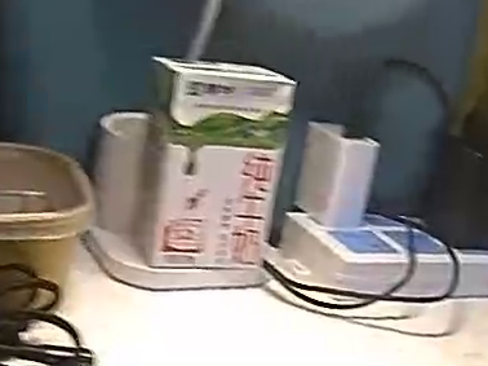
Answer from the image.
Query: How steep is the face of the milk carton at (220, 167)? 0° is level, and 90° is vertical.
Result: 87 degrees.
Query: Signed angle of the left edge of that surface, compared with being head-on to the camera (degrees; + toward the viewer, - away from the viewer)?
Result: 20
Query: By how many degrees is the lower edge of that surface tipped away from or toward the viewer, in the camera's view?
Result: 16 degrees away.
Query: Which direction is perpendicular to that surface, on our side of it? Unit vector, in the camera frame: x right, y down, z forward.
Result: (0.35, 0.28, -0.89)
